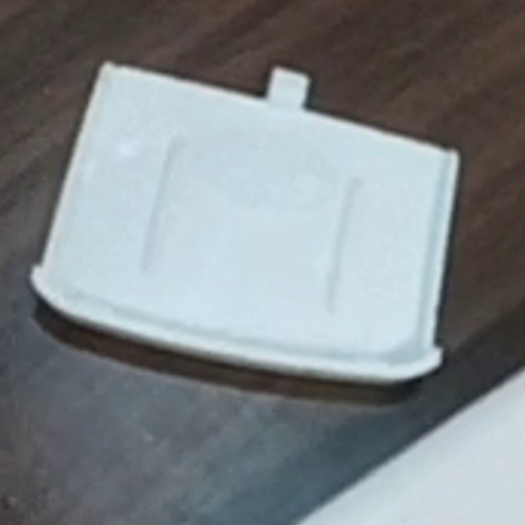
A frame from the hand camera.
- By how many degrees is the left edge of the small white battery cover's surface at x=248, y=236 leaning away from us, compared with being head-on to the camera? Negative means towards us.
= -7
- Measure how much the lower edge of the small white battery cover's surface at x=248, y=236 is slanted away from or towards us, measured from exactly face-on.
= Towards us by 24 degrees
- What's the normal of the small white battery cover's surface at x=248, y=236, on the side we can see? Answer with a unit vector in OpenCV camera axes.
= (0.13, -0.39, -0.91)
